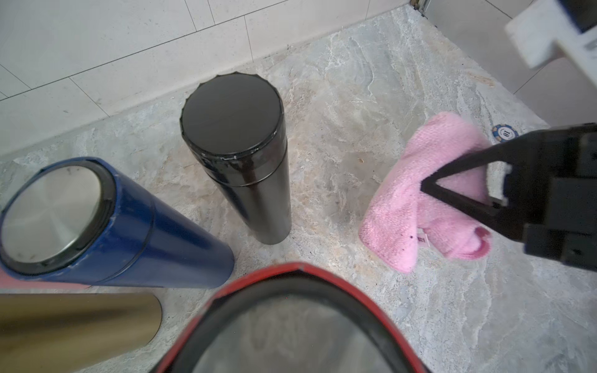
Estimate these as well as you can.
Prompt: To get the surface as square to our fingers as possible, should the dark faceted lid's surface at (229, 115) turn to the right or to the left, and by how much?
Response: Turn it right by 2 degrees.

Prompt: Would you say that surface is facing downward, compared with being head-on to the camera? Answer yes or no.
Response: No.

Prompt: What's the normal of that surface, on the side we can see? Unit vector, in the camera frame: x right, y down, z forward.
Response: x=0.01, y=-0.35, z=-0.94

